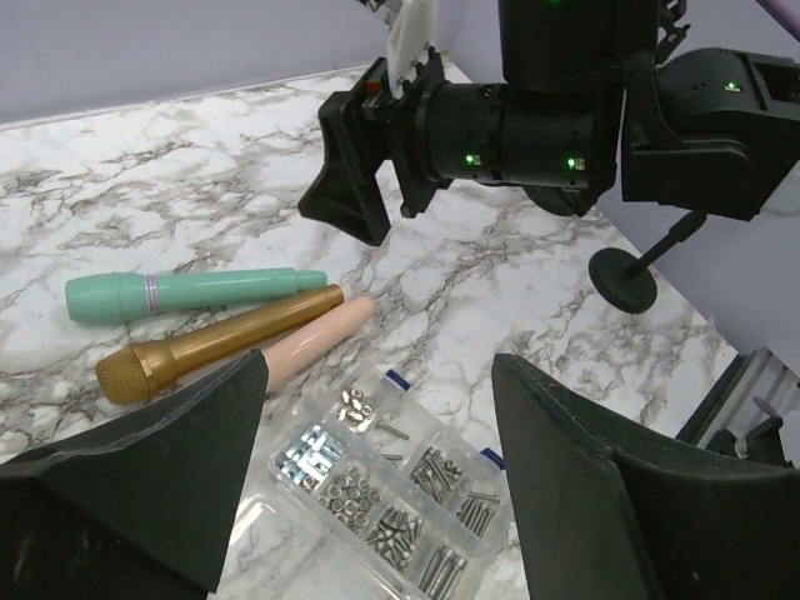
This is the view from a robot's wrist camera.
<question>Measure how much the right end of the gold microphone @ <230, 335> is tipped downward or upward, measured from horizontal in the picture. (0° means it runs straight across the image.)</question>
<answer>up by 22 degrees</answer>
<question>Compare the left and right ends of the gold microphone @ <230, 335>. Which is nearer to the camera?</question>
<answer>left</answer>
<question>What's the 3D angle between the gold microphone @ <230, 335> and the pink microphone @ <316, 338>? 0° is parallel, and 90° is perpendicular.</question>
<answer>8 degrees</answer>
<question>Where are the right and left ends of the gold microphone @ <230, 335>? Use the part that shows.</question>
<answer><342, 291> and <101, 387></answer>
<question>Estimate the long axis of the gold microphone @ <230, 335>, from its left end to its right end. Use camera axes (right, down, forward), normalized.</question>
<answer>[0.73, -0.33, 0.60]</answer>
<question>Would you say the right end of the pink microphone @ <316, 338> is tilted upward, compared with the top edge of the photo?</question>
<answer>yes</answer>
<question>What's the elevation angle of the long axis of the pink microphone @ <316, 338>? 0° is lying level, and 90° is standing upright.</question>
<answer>3 degrees</answer>
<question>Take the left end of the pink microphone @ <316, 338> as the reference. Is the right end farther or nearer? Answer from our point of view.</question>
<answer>farther</answer>
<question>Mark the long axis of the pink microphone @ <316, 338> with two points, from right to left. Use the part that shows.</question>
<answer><371, 301> and <258, 376></answer>
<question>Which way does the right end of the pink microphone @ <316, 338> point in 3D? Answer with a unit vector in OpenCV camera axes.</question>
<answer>[0.64, -0.44, 0.62]</answer>
